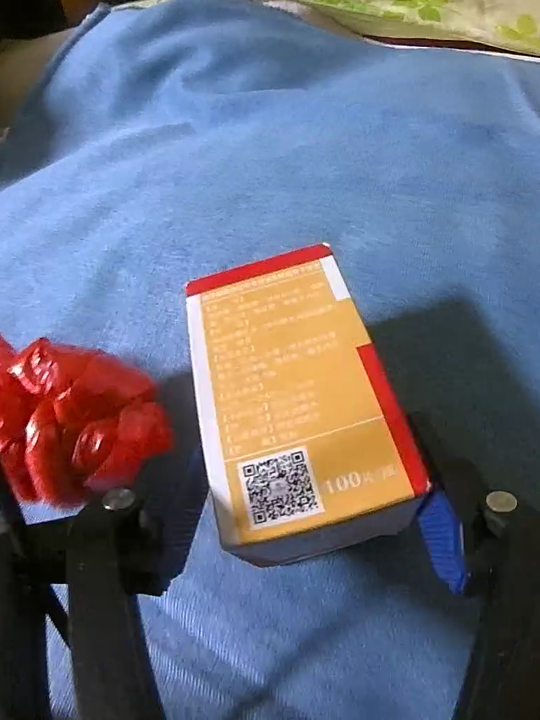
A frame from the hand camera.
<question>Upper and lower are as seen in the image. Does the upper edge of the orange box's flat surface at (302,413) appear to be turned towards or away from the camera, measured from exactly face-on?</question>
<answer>Away from the camera</answer>
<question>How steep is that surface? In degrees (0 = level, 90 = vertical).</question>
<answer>3 degrees</answer>
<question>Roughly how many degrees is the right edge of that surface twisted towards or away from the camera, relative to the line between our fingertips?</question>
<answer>6 degrees towards the camera</answer>
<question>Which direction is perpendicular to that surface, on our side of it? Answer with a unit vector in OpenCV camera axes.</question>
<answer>(-0.17, -0.51, -0.84)</answer>
